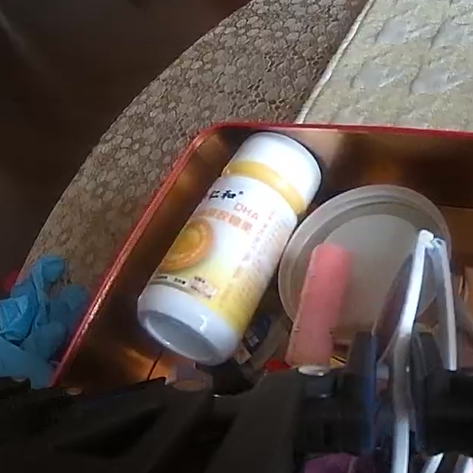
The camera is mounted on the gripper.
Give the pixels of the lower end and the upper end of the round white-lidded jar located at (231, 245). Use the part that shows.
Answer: (173, 351) and (294, 140)
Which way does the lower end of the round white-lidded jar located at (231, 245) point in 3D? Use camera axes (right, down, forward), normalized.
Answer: (-0.44, 0.75, -0.50)
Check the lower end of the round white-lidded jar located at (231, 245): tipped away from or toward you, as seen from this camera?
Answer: toward
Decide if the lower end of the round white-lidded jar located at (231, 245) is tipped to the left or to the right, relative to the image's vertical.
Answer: left
